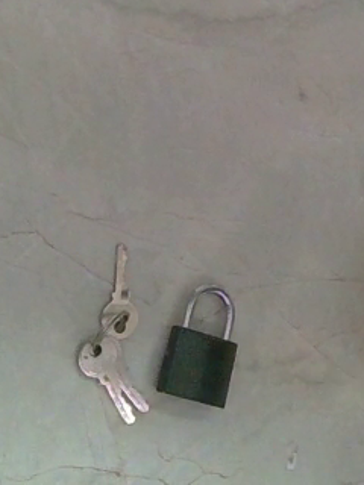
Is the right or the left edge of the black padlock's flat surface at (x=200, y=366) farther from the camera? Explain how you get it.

Normal (right, down, forward): x=0.46, y=-0.06, z=-0.89
Result: Right

